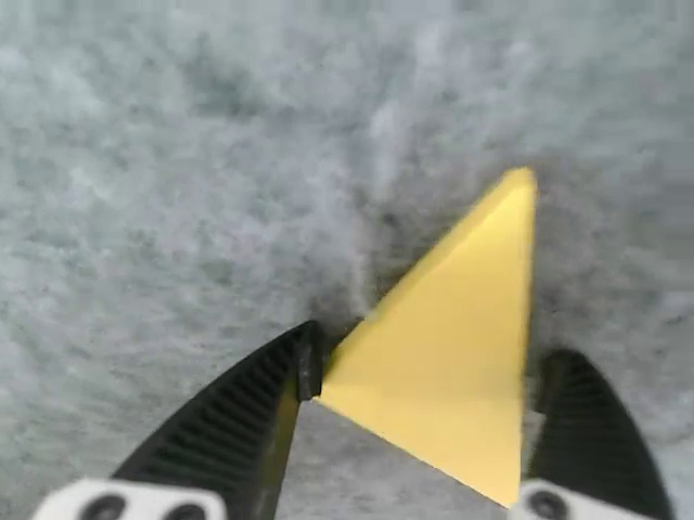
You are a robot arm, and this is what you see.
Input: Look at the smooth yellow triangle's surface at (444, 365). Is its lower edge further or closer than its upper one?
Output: Further
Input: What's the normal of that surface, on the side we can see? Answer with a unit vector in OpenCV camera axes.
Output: [-0.15, 0.43, -0.89]
